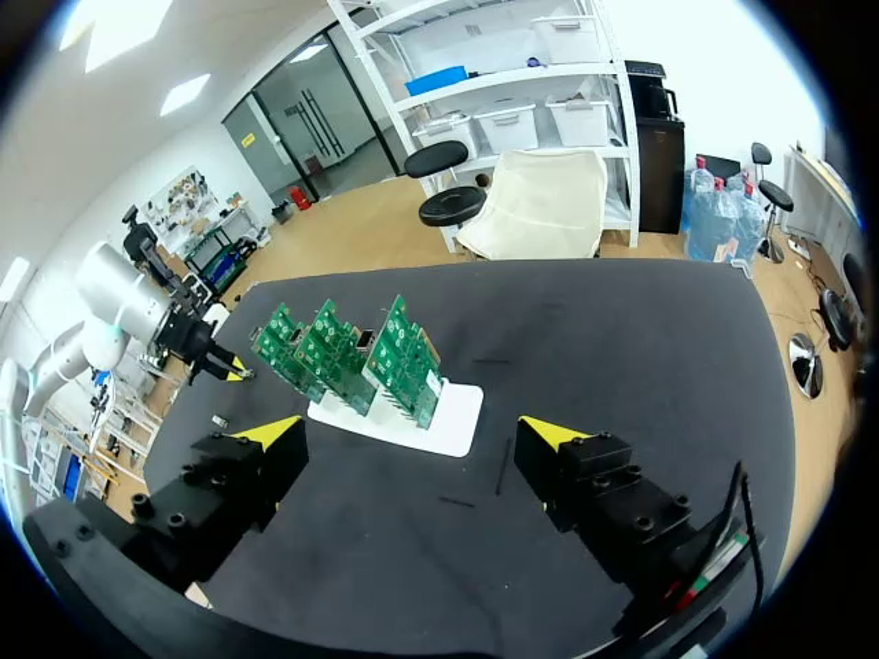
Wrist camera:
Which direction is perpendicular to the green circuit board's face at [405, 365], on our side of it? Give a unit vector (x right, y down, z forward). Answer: (0.90, 0.05, -0.43)
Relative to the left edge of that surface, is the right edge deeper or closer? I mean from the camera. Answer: deeper
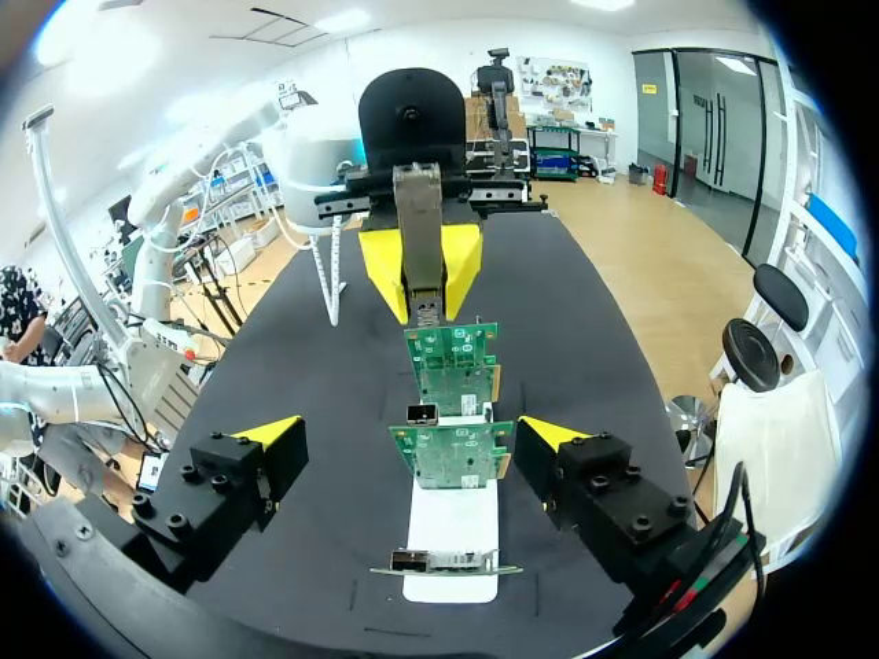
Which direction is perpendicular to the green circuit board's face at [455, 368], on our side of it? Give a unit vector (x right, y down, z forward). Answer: (0.00, 0.68, -0.73)
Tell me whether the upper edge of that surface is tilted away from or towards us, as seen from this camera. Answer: towards
